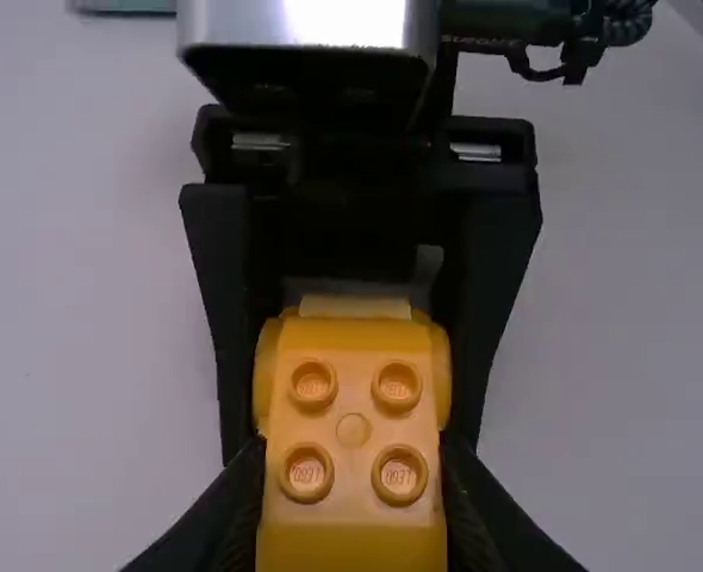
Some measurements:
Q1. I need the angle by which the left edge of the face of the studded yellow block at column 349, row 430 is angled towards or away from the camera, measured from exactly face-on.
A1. 0°.

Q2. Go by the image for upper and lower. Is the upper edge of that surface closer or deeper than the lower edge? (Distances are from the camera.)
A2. Deeper.

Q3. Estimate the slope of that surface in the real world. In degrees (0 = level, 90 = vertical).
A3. 7°.

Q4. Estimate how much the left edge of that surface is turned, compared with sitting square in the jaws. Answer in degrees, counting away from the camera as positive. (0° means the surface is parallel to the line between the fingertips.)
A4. 0

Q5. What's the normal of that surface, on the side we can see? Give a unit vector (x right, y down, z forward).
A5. (0.00, -0.54, -0.84)

